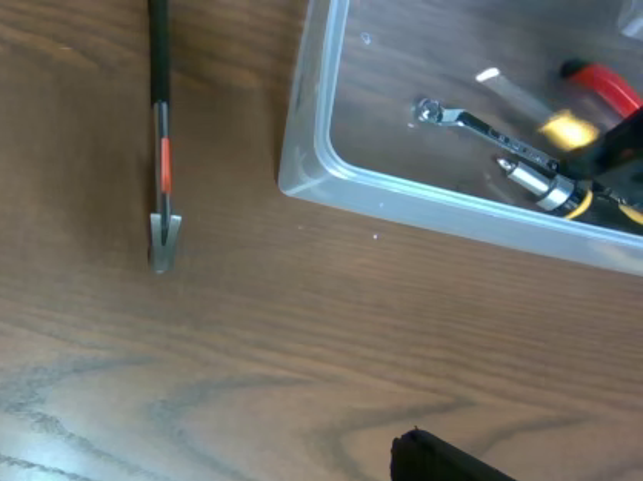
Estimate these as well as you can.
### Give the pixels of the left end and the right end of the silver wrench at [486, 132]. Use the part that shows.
[419, 101] and [560, 166]

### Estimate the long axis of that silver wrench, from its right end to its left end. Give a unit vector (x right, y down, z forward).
x=-0.87, y=-0.42, z=-0.27

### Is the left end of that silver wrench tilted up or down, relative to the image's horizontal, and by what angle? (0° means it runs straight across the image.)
Up by 25 degrees

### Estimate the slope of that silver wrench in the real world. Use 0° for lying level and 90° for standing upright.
3 degrees

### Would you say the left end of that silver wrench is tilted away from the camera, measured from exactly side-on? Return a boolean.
False

